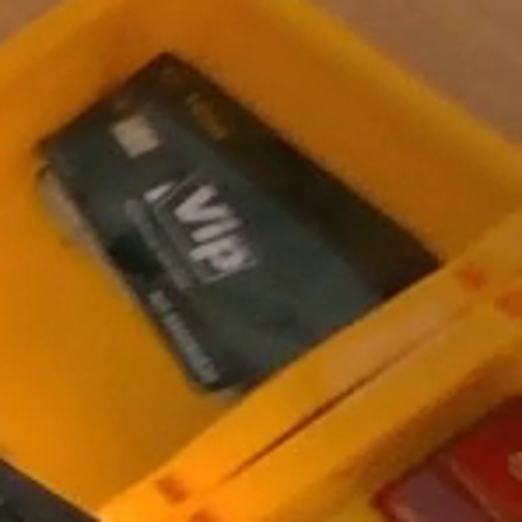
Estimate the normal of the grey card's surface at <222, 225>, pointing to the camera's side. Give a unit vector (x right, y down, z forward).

x=0.19, y=-0.40, z=-0.90

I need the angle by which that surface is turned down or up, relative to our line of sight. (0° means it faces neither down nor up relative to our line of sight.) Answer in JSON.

{"direction": "up", "degrees": 25}

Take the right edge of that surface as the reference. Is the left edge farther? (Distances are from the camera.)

no

